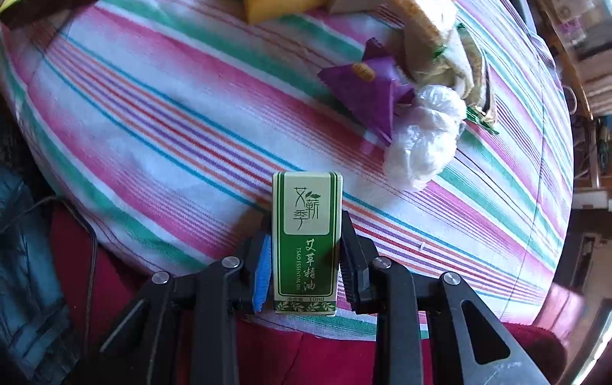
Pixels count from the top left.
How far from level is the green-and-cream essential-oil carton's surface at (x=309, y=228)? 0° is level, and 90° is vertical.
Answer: 12 deg
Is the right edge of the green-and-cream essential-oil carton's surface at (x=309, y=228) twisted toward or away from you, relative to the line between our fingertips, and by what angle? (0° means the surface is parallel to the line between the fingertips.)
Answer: toward by 1 deg
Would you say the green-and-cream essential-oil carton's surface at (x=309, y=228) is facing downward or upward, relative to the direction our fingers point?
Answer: up
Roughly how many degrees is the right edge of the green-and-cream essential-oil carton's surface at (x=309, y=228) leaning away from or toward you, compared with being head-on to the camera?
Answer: away by 1 deg
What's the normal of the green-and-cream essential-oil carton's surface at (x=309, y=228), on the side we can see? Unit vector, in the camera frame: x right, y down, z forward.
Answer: (0.00, 0.03, -1.00)
